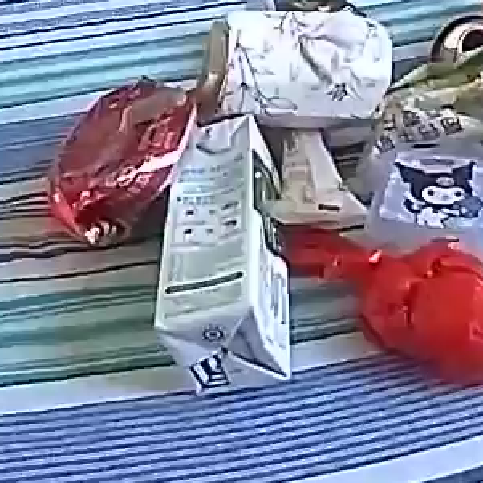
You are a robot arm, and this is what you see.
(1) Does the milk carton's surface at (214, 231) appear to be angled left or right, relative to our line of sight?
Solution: left
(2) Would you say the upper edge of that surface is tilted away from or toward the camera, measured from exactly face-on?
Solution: away
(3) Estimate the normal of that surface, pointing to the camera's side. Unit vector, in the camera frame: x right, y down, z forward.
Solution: (-0.24, -0.66, -0.71)
